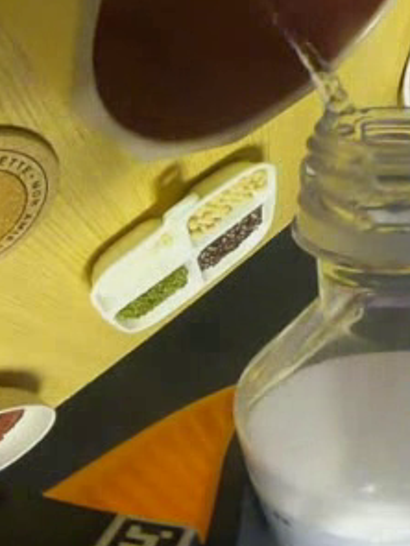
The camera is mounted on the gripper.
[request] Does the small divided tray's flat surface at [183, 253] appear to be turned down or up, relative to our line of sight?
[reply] down
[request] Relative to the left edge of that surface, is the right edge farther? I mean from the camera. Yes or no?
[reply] yes
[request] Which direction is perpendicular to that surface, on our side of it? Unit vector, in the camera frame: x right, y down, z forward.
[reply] [0.65, 0.66, -0.37]
